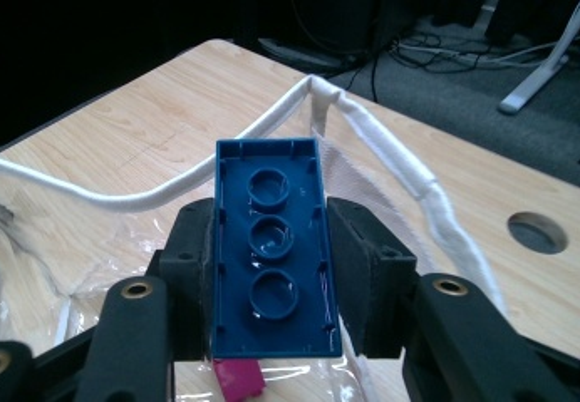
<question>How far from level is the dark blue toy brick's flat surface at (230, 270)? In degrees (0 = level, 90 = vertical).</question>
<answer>12 degrees.</answer>
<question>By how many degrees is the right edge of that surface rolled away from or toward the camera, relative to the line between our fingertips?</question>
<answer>Toward the camera by 3 degrees.</answer>
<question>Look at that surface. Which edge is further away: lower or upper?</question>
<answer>The upper edge.</answer>
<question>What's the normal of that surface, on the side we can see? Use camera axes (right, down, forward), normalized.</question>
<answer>x=0.07, y=-0.47, z=-0.88</answer>
